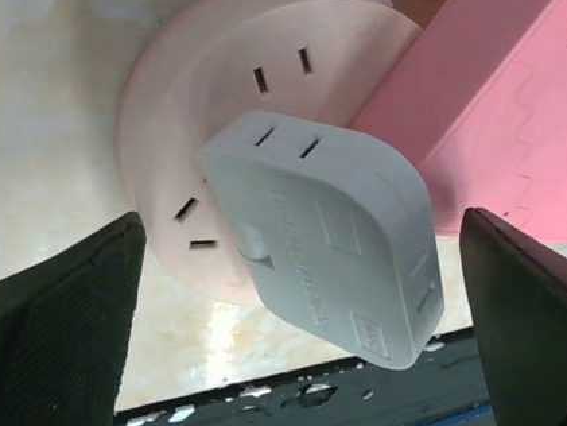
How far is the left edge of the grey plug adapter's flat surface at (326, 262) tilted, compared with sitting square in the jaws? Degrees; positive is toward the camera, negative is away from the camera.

-34

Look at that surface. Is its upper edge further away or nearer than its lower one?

nearer

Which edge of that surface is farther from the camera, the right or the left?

left

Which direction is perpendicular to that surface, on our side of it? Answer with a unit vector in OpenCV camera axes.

[-0.59, 0.64, -0.50]

